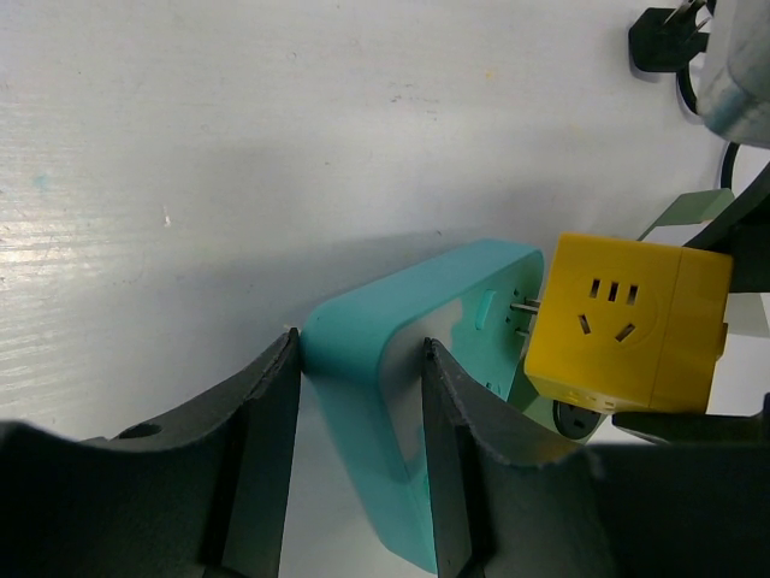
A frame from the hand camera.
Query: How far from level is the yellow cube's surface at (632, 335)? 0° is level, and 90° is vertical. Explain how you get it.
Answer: Normal (right, down, forward): [-0.40, -0.32, -0.86]
Up: [0.49, 0.01, -0.87]
Result: 56°.
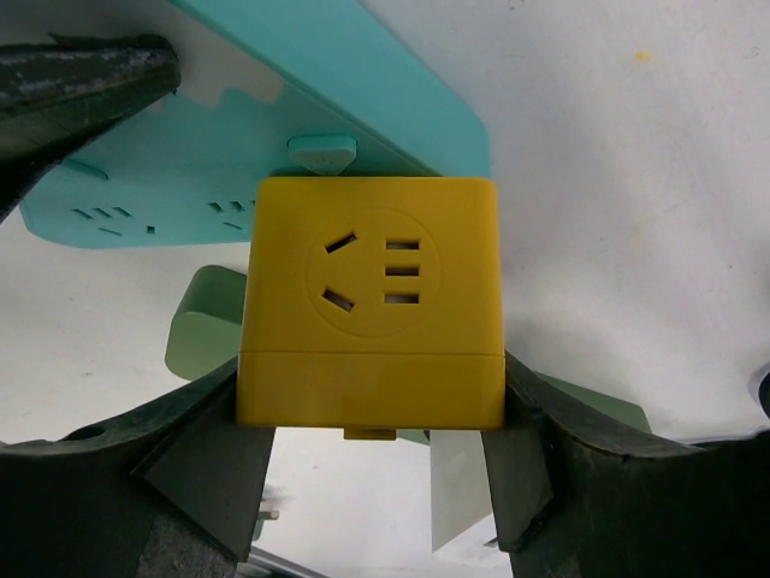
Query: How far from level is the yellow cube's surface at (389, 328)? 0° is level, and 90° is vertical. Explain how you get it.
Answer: Normal (right, down, forward): [-0.04, -0.25, -0.97]
Up: [-0.04, 0.65, -0.76]
Result: 55°.
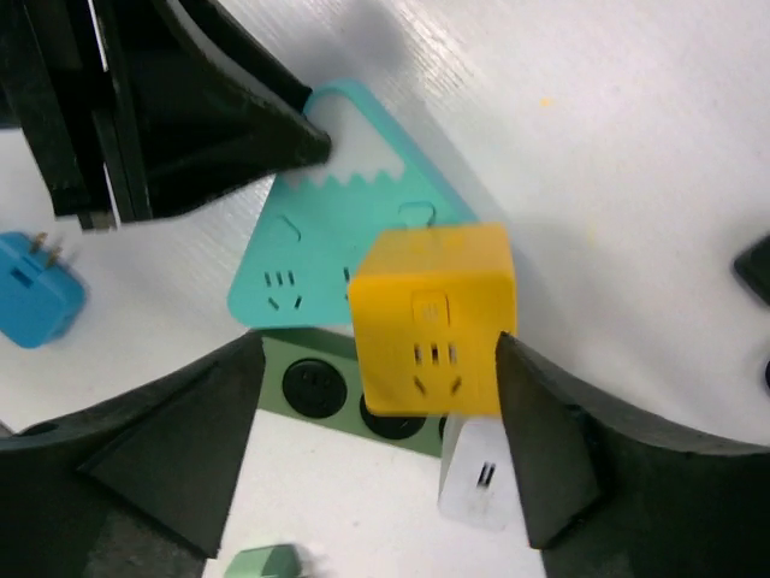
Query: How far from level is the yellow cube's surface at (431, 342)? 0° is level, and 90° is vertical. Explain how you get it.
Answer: Normal (right, down, forward): [-0.19, 0.35, -0.92]
Up: [-0.16, 0.27, -0.95]
Result: 5°.
